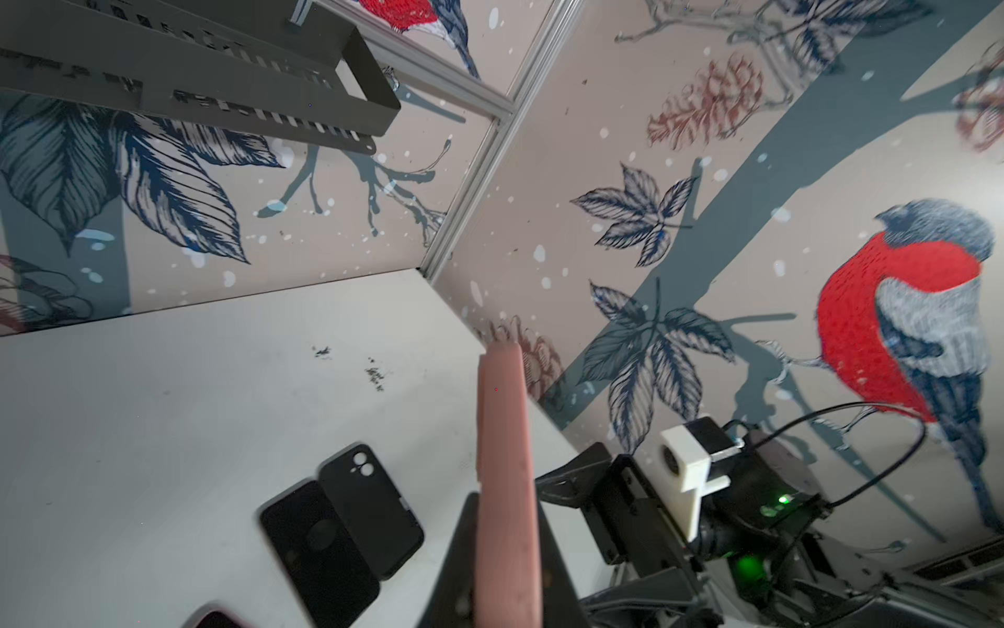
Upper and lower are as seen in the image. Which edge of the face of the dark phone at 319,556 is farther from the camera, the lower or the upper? The upper edge.
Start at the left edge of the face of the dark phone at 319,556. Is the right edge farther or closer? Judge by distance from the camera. Farther.
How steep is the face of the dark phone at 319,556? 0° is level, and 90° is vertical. 2 degrees.
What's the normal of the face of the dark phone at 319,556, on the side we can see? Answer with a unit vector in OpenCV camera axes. [0.55, -0.68, -0.48]
